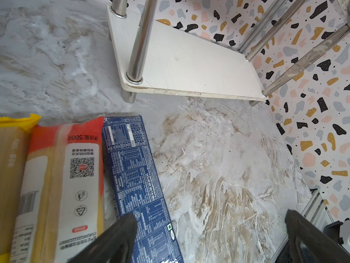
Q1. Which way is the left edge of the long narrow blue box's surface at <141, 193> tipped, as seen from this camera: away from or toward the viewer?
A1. Toward.

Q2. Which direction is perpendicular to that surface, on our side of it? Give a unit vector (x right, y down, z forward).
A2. (0.35, -0.41, -0.84)

